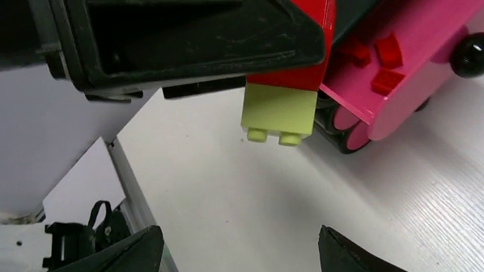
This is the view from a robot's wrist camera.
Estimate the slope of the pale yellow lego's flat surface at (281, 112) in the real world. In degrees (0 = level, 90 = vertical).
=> 44°
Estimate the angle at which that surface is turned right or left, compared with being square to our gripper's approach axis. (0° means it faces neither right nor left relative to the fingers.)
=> 5° right
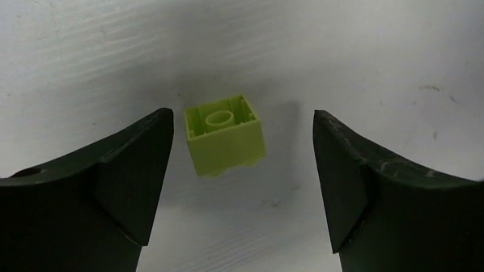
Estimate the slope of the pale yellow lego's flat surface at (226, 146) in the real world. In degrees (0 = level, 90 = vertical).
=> 4°
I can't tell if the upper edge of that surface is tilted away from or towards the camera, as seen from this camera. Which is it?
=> towards
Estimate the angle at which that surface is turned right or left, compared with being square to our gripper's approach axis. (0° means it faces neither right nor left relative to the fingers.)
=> 17° right
